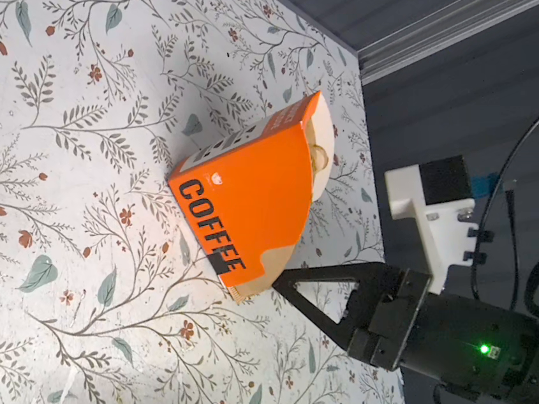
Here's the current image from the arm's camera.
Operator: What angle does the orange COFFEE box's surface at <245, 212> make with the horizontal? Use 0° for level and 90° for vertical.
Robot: 84°
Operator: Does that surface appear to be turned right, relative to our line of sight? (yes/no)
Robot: no
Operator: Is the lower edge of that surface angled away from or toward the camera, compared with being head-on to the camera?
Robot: away
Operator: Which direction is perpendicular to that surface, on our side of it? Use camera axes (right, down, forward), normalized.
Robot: [-0.22, 0.49, -0.84]
